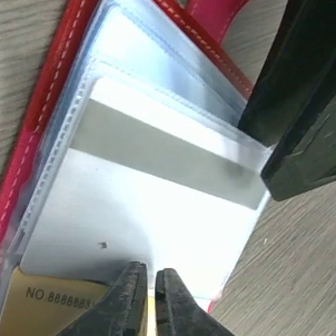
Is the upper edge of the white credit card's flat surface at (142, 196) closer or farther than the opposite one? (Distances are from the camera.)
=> closer
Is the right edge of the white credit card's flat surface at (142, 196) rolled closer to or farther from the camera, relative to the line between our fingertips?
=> farther from the camera
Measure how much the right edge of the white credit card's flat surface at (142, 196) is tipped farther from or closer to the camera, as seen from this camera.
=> 40° farther from the camera
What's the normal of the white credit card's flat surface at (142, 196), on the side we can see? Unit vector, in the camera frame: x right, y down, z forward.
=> x=0.67, y=0.14, z=-0.73
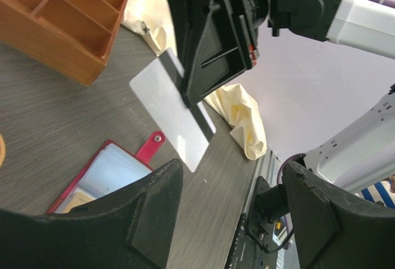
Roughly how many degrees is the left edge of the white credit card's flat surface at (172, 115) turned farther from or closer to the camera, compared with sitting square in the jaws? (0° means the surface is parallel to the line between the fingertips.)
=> 62° closer to the camera
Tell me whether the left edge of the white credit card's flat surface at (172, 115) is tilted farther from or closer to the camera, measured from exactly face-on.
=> closer to the camera
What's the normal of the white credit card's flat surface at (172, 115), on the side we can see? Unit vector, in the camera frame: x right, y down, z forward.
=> x=0.80, y=-0.10, z=-0.60
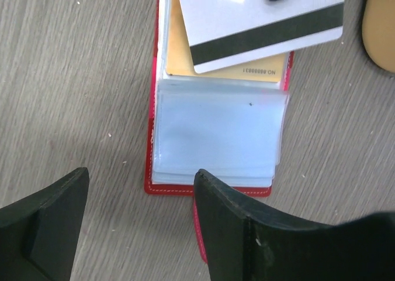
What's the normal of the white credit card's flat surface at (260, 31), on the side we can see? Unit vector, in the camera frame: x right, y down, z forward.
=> x=-0.04, y=0.41, z=-0.91
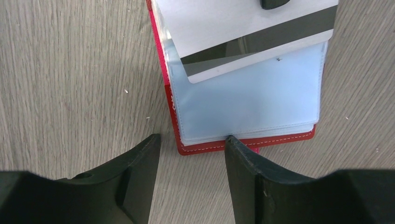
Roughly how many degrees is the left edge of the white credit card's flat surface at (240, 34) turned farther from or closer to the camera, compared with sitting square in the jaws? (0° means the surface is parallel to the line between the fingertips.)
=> 1° closer to the camera
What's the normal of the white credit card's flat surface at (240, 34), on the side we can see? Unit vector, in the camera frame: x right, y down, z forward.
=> x=0.04, y=0.47, z=-0.88
